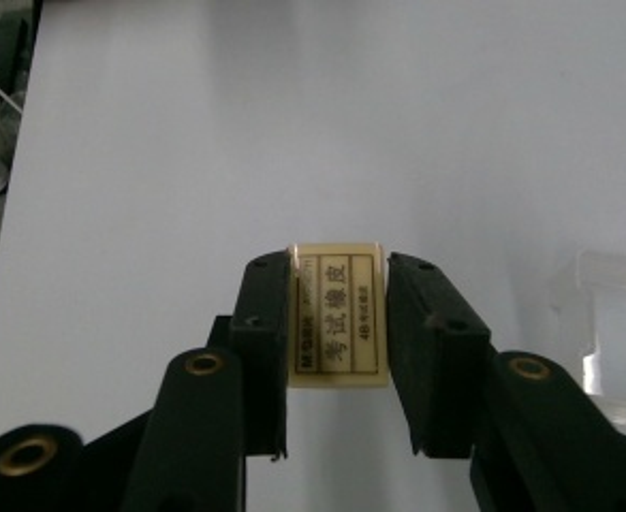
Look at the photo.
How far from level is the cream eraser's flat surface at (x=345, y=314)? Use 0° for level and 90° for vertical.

6°.

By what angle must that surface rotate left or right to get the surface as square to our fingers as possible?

Turn it 5° right.

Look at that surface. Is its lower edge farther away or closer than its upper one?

Closer.

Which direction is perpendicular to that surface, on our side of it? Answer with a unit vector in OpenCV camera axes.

x=-0.03, y=-0.29, z=-0.96

